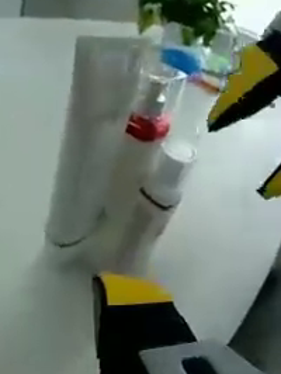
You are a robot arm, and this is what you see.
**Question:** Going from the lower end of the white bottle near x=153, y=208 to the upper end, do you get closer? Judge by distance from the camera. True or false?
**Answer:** true

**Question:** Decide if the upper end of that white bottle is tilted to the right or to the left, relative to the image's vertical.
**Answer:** right

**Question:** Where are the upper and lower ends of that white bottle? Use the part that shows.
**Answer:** x=181, y=140 and x=122, y=272

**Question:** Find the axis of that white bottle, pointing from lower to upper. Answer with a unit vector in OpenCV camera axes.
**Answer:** [0.28, -0.75, -0.59]

